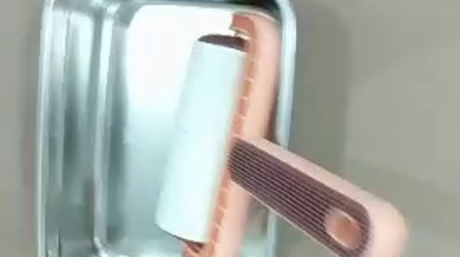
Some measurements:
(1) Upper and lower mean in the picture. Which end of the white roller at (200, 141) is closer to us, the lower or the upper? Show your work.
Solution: Ends: upper (221, 44); lower (179, 238)
Axis, lower to upper (right, down, forward): [0.22, -0.96, -0.18]
Result: The upper end.
